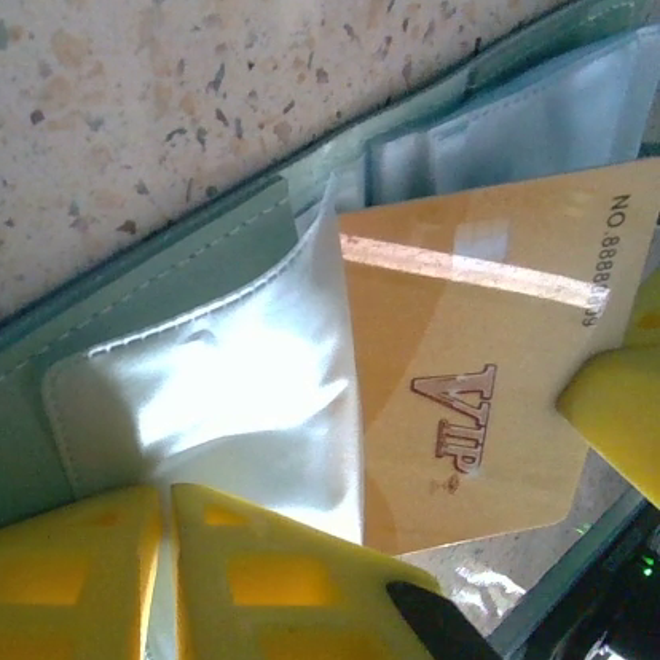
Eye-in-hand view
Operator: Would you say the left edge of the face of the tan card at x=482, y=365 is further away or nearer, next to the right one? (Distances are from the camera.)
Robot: Nearer.
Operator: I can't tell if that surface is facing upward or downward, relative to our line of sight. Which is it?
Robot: Down.
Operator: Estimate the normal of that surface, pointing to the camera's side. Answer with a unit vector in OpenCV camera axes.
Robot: [0.32, 0.56, -0.77]
